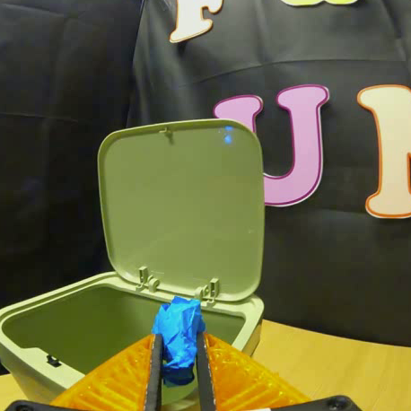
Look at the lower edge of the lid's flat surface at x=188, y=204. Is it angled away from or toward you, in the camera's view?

away

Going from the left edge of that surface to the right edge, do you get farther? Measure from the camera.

no

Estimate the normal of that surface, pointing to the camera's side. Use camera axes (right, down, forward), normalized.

(-0.37, 0.14, -0.92)

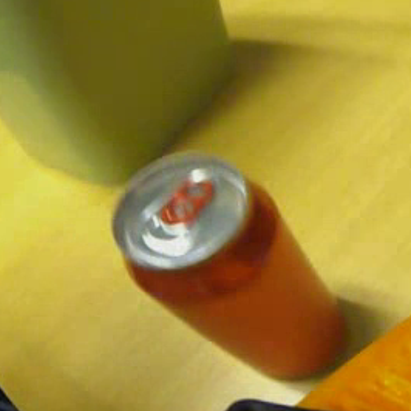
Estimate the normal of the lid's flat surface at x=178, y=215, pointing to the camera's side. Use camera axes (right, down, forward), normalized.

(-0.40, -0.54, -0.74)

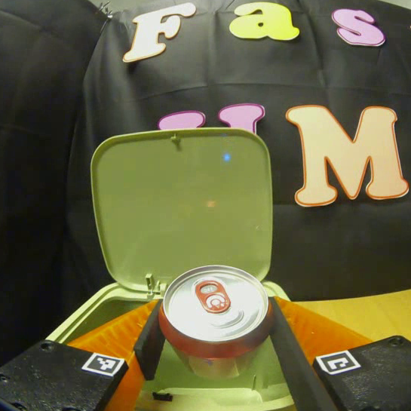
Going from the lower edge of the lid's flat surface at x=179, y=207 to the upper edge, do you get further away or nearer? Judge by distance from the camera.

nearer

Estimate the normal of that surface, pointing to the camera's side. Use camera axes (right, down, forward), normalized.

(0.00, 0.23, -0.97)

